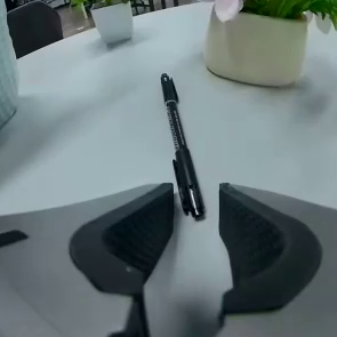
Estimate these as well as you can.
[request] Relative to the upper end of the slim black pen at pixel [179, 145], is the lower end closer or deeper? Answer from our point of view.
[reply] Closer
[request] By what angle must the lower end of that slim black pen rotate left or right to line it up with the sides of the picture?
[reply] Turn it 12 deg left
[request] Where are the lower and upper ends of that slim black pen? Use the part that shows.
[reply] [196, 220] and [166, 73]
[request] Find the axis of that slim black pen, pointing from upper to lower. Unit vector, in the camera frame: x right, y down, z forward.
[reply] (0.14, 0.89, -0.44)
